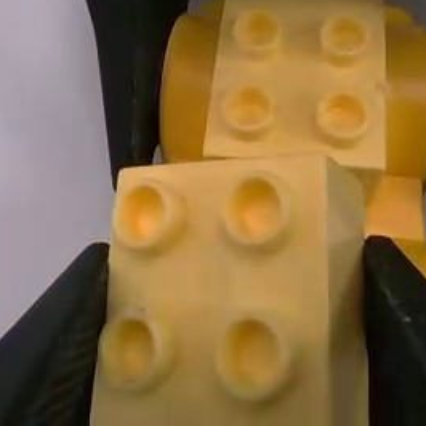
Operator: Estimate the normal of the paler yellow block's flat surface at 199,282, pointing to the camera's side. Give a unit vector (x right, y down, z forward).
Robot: (-0.26, -0.16, -0.95)
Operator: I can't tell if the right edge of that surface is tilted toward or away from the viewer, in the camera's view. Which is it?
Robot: toward the viewer
